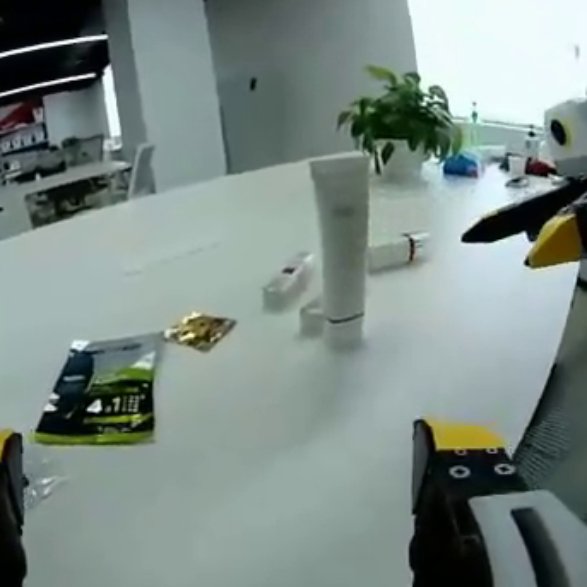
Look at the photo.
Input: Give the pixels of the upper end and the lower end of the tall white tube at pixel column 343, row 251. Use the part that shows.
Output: column 337, row 155 and column 342, row 348
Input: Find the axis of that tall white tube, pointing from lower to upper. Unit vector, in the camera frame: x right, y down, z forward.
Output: [-0.06, -0.88, -0.46]
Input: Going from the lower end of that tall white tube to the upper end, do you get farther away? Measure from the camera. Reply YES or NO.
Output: NO
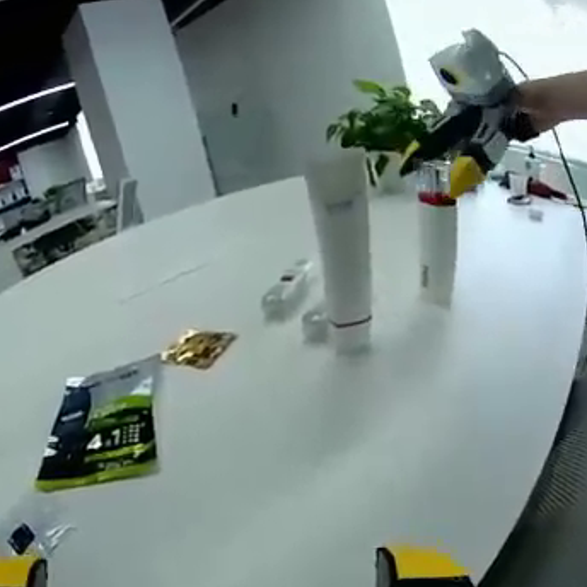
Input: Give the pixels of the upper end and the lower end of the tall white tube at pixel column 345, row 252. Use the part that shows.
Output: column 333, row 153 and column 349, row 352
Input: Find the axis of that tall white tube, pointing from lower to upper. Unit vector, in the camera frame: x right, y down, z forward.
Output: [-0.10, -0.91, -0.41]
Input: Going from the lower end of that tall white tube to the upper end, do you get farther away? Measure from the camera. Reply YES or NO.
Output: NO
